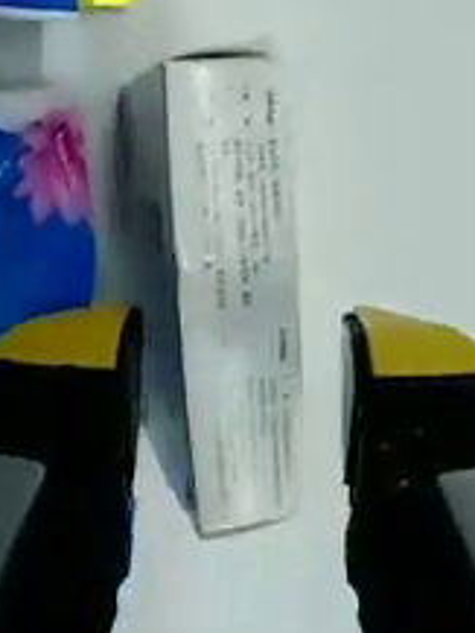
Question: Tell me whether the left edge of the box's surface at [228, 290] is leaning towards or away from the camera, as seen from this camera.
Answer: towards the camera

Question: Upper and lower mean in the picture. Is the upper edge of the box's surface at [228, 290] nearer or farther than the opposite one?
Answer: nearer

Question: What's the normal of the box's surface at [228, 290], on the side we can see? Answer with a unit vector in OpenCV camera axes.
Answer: x=0.36, y=0.30, z=-0.88

